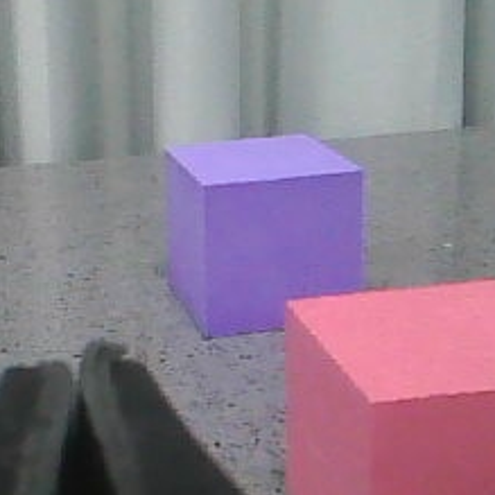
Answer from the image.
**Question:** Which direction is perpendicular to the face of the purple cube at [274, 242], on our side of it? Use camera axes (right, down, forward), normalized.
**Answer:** x=0.29, y=0.33, z=-0.90

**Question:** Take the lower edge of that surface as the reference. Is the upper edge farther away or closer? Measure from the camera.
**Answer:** closer

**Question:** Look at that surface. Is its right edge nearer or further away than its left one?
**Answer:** further away

